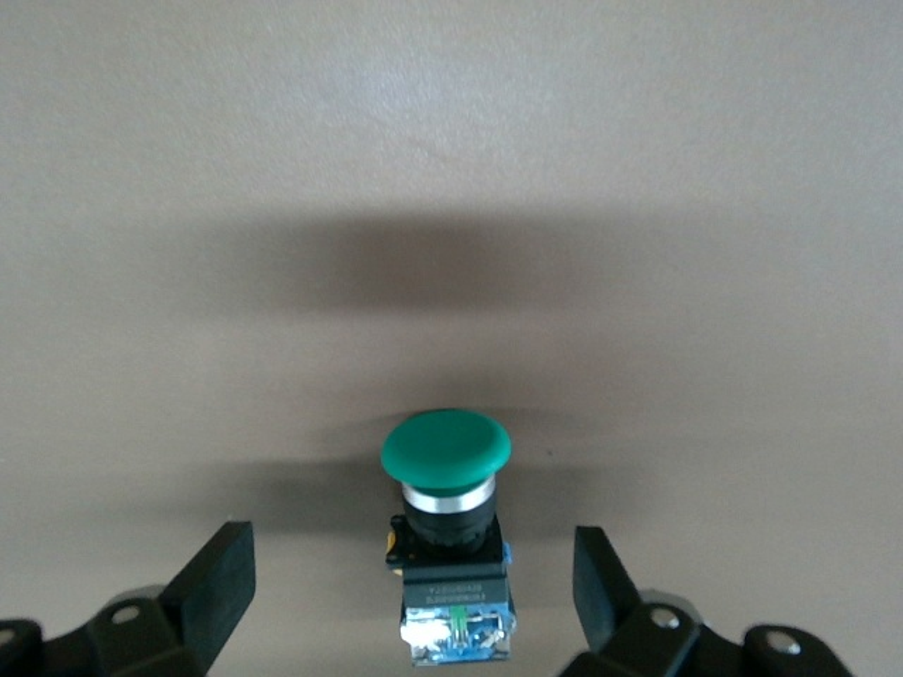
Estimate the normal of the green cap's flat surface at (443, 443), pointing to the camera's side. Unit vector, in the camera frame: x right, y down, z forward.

(-0.06, -0.90, -0.43)

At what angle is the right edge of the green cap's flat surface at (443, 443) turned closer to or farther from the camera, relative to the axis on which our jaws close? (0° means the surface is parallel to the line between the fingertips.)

3° closer

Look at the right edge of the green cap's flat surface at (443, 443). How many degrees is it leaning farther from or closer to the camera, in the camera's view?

7° closer

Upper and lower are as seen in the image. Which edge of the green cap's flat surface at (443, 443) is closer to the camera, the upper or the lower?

Lower

